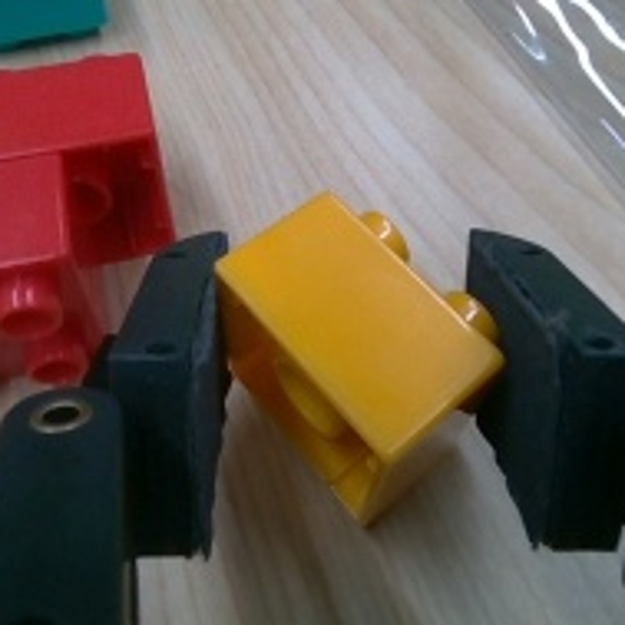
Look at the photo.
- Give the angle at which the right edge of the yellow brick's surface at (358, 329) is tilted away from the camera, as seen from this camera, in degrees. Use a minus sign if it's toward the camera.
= 7
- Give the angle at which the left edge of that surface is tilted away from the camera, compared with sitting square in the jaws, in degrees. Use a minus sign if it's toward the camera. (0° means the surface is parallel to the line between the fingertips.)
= -1
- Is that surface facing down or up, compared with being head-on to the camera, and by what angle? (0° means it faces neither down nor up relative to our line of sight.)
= Up by 25 degrees
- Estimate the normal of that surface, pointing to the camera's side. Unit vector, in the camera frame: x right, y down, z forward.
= [0.06, -0.44, -0.89]
